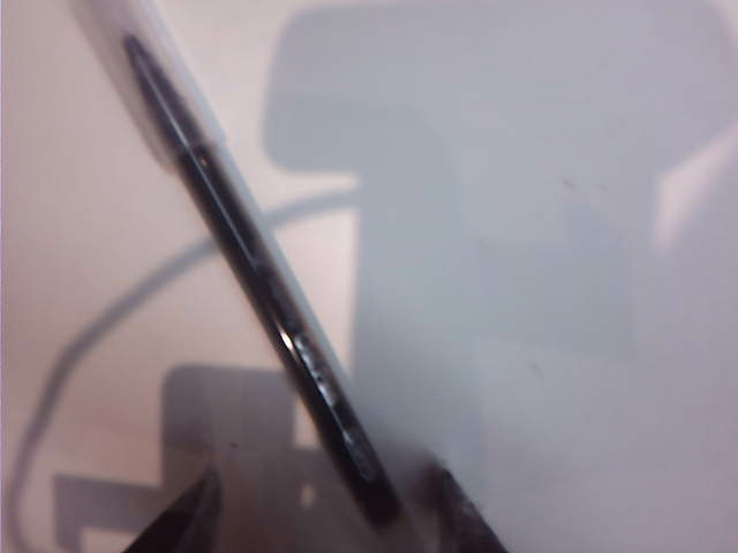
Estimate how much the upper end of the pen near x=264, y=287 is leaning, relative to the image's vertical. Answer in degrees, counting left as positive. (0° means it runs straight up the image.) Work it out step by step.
Ends: upper x=126, y=36; lower x=391, y=520
Result: 29
